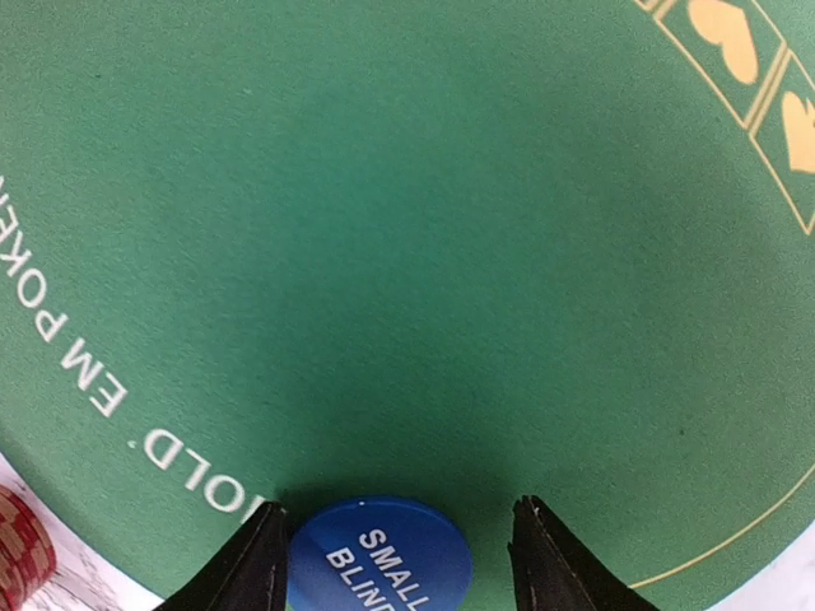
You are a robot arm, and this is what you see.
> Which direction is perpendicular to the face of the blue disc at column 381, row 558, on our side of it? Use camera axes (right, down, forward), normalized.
(0.10, 0.05, -0.99)
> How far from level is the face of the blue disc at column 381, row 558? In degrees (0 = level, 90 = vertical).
3 degrees
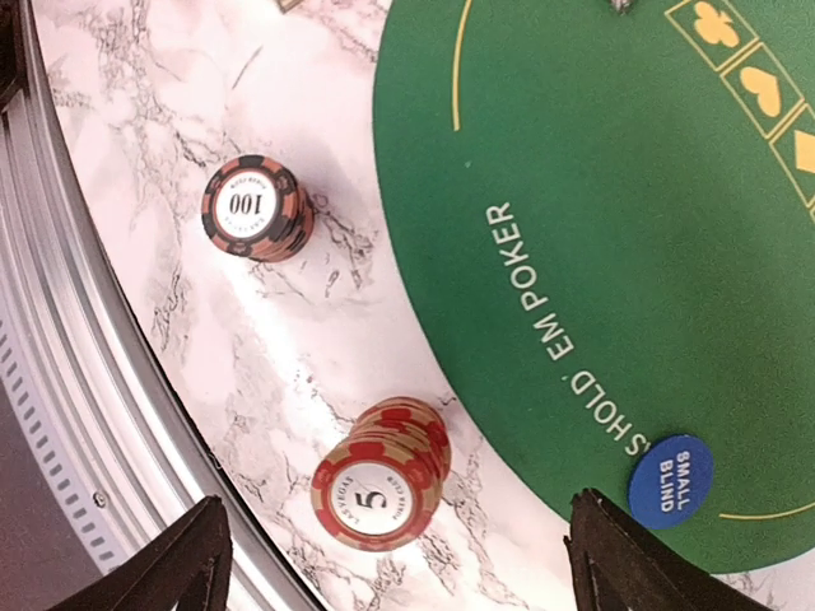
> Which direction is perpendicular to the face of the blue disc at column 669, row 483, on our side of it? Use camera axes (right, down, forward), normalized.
(-0.06, 0.00, -1.00)
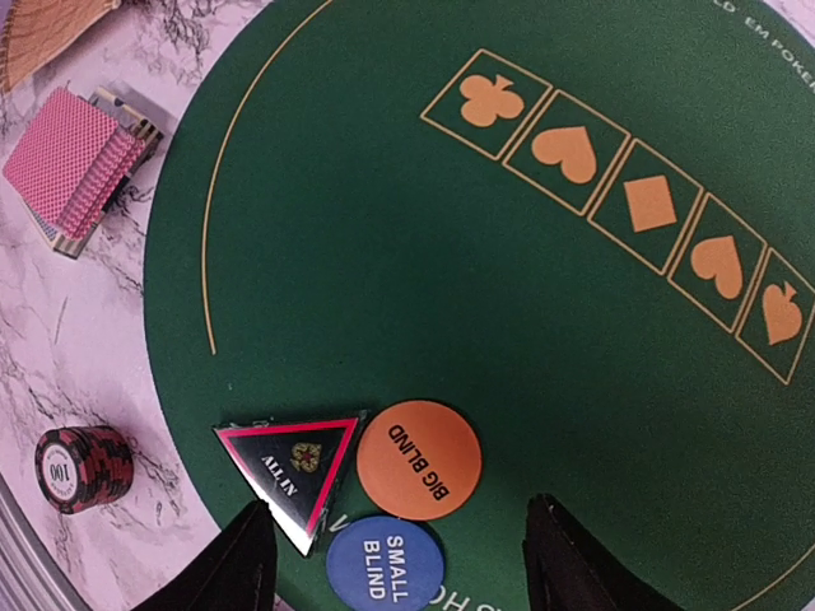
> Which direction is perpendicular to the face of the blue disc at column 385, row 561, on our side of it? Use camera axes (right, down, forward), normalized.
(-0.08, -0.18, -0.98)
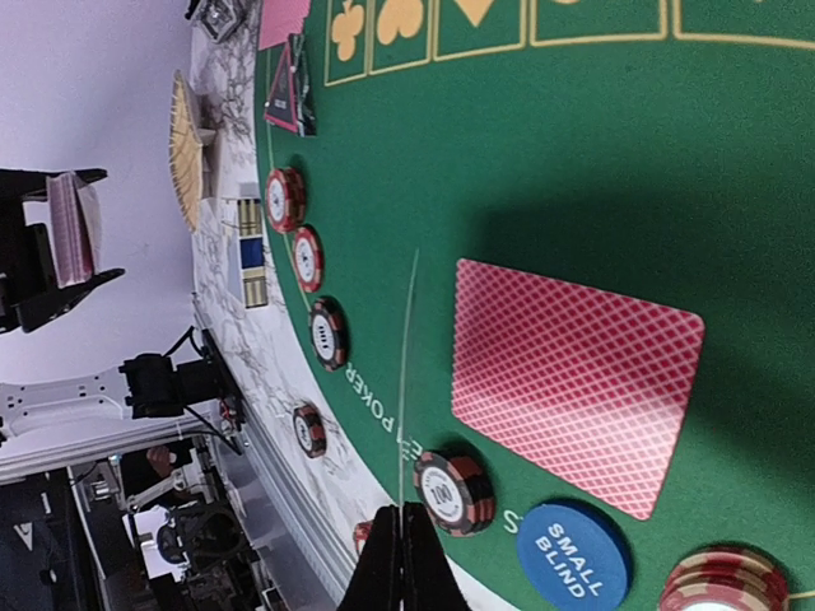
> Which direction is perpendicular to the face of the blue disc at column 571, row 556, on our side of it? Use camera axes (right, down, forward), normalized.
(-0.81, 0.15, -0.57)
